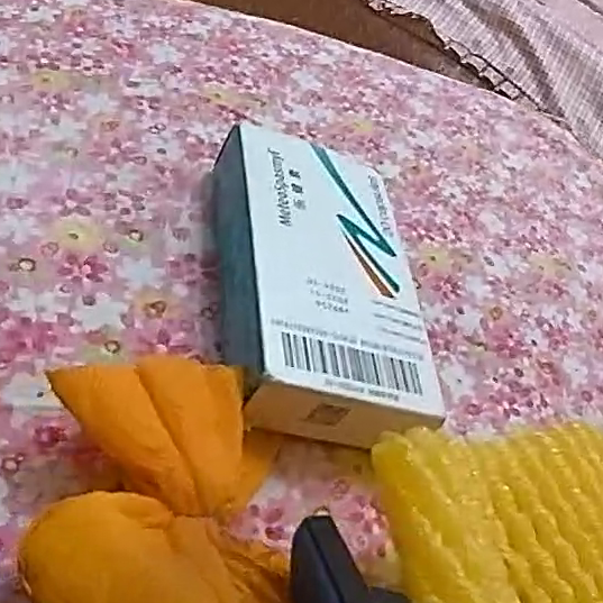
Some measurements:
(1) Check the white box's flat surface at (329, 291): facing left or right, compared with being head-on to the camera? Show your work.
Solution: Normal (right, down, forward): (0.47, -0.59, -0.65)
Result: right
